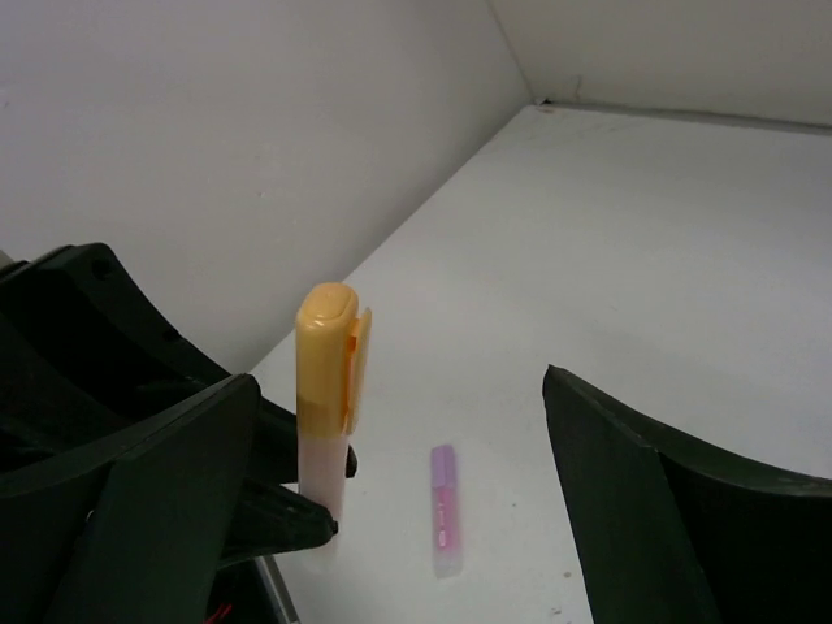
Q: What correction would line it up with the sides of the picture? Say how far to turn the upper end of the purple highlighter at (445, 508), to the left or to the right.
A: turn it 2° right
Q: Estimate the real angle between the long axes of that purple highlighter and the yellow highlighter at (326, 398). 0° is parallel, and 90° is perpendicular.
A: 74°
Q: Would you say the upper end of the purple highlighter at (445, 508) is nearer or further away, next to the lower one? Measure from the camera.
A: further away
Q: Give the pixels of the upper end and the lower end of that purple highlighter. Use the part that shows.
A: (443, 445) and (448, 577)
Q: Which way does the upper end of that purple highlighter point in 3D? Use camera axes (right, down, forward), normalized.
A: [0.00, -0.72, 0.69]
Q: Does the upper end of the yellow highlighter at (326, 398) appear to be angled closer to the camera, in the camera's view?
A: yep
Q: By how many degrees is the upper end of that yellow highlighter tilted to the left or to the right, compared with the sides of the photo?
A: 3° right
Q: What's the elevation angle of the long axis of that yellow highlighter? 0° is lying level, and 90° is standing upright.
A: 50°
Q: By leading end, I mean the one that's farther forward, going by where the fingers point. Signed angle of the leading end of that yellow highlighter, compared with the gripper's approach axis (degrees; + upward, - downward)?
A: 70
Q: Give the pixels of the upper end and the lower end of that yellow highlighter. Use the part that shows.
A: (332, 283) and (321, 520)
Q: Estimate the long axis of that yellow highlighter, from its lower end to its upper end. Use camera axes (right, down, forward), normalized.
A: [0.12, -0.86, -0.50]
